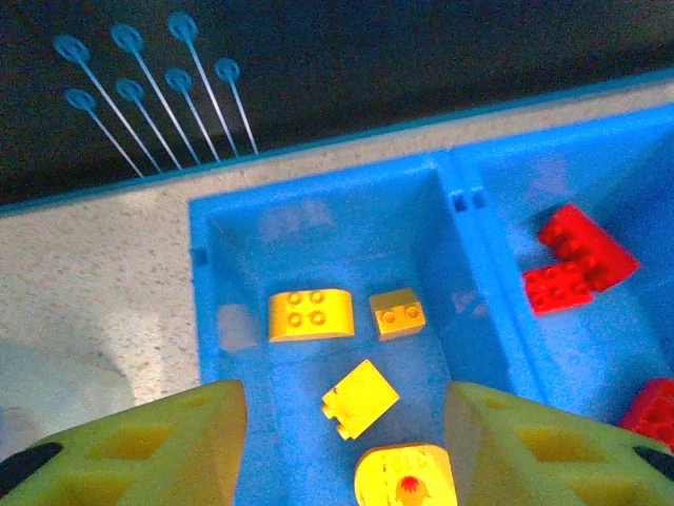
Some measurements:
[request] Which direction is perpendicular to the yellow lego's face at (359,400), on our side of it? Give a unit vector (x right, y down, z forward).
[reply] (-0.06, -0.37, -0.93)
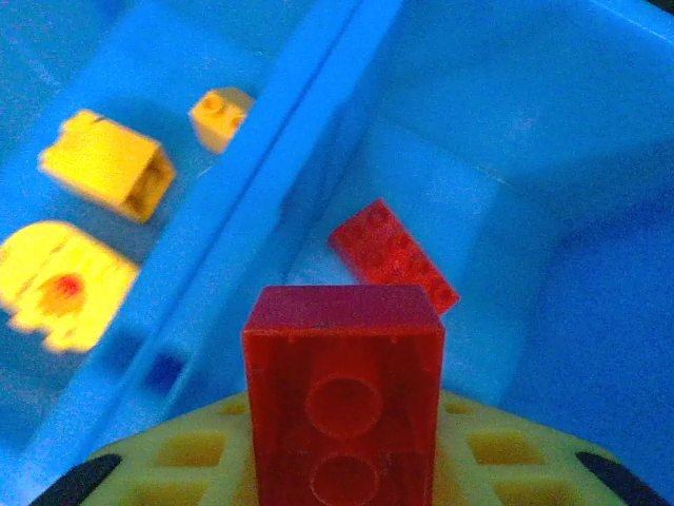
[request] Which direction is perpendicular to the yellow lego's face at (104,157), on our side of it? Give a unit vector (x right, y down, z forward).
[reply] (0.12, -0.22, -0.97)
